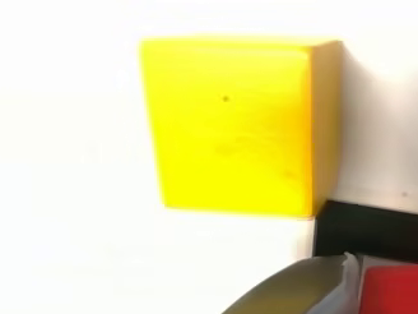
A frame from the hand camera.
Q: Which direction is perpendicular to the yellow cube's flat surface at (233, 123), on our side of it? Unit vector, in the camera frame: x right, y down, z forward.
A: (-0.37, 0.24, -0.90)
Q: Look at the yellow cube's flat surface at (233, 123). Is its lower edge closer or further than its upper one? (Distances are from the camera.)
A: further
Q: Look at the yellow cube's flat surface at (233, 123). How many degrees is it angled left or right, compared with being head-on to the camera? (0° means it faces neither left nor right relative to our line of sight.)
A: 20 degrees left
